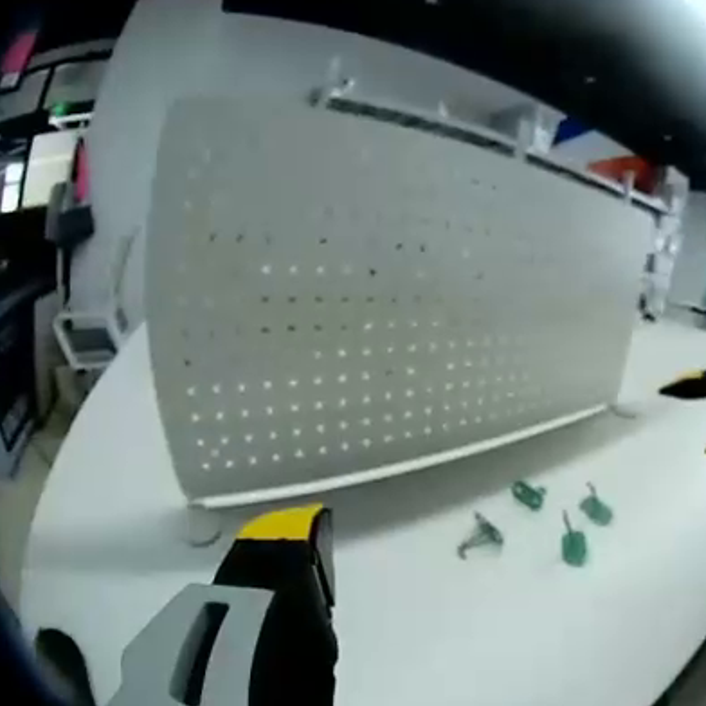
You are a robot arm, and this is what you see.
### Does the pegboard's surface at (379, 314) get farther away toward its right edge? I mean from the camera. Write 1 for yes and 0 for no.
1

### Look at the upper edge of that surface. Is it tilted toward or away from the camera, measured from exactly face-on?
Toward

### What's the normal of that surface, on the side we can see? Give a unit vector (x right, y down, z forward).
x=0.32, y=0.30, z=-0.90

